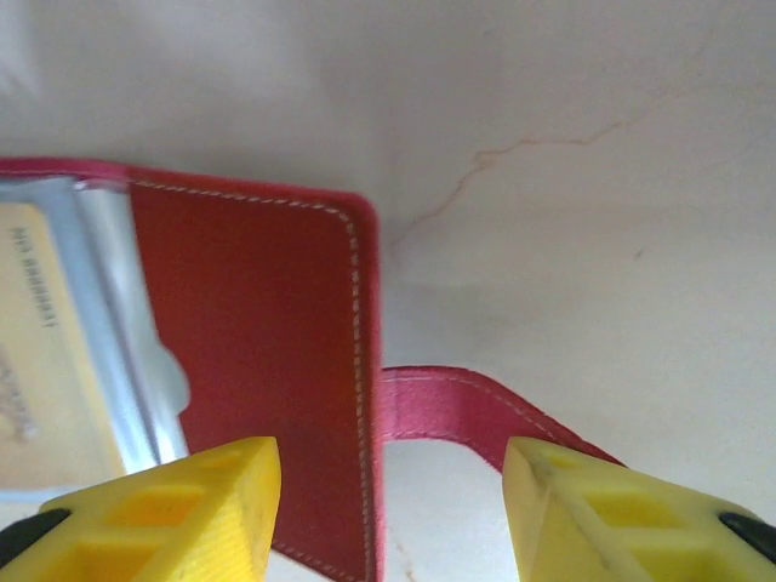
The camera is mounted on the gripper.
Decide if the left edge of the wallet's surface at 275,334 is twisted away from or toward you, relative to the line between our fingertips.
away
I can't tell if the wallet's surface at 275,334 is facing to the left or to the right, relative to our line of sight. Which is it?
left
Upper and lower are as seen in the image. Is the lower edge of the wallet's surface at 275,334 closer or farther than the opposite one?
farther
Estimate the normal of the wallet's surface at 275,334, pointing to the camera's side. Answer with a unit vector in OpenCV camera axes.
x=-0.15, y=0.36, z=-0.92
